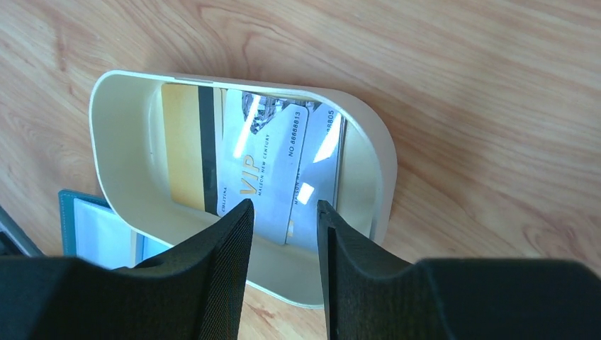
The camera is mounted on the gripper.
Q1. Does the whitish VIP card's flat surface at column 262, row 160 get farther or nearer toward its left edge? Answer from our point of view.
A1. farther

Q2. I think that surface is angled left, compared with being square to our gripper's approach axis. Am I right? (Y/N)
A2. Y

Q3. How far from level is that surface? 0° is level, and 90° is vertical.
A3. 1 deg

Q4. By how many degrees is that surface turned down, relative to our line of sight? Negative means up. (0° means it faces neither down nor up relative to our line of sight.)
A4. 15

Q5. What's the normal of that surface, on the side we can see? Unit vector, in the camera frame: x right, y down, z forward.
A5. x=-0.45, y=0.24, z=-0.86

